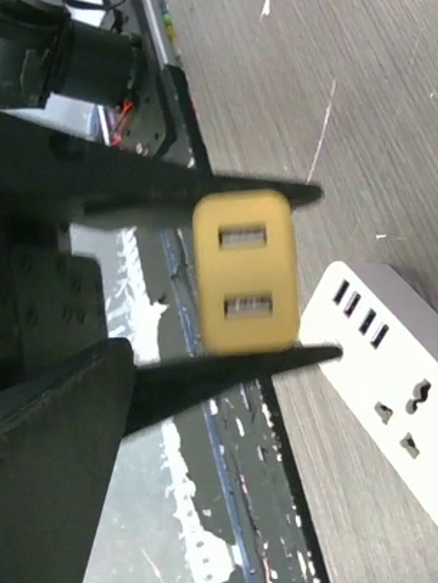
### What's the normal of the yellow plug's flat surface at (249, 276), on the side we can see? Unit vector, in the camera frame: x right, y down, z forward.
[-0.12, -0.03, -0.99]

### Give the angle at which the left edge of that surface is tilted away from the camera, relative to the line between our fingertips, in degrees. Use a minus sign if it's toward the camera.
-2

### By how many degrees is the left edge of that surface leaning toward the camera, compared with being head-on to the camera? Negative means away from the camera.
-4

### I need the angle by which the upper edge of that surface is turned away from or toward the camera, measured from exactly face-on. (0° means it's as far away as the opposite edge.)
3 degrees away from the camera

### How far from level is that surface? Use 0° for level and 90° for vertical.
51 degrees

